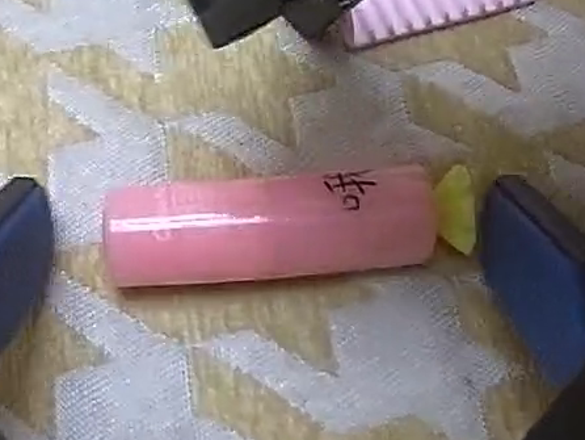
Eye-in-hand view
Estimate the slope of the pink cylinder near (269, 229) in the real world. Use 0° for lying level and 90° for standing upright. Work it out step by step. Ends: right (436, 213); left (102, 240)
Axis, left to right (right, down, forward): [1.00, -0.08, 0.04]
Up: [0.02, -0.46, -0.89]
Result: 1 degree
